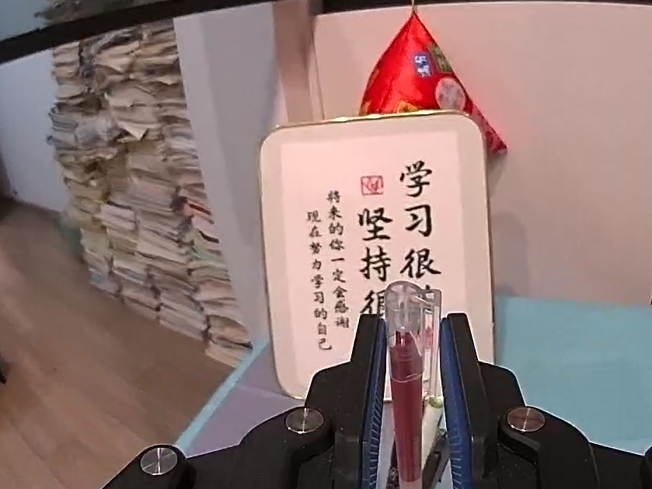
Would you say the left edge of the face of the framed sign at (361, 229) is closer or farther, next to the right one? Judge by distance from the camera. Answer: Farther
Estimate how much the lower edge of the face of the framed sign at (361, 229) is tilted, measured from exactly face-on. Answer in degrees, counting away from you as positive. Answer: 3
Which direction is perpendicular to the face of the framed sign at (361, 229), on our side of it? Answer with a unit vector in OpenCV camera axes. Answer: [-0.24, 0.08, -0.97]
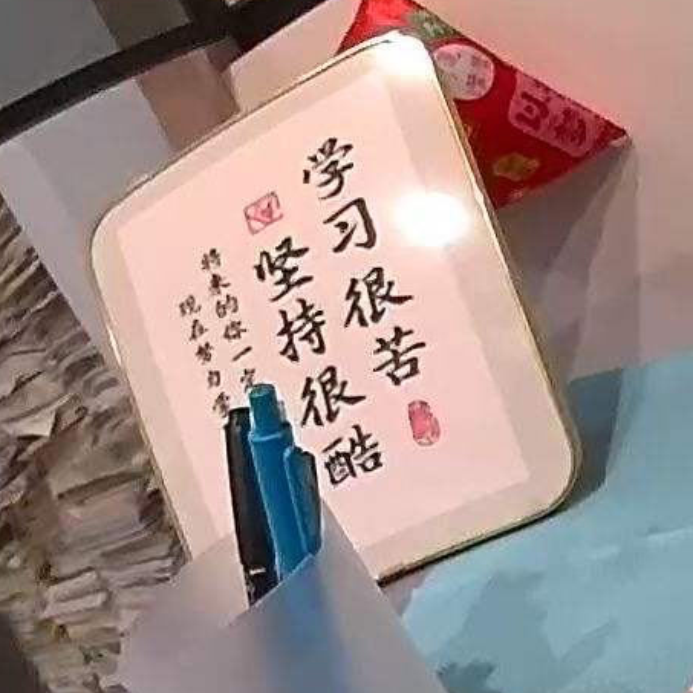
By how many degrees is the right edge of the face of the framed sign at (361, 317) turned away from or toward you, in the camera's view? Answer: Toward me by 25 deg
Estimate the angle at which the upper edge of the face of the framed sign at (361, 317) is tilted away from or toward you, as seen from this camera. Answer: Away from me by 7 deg
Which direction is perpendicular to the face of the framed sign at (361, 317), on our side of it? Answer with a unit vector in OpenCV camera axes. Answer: [-0.43, -0.07, -0.90]
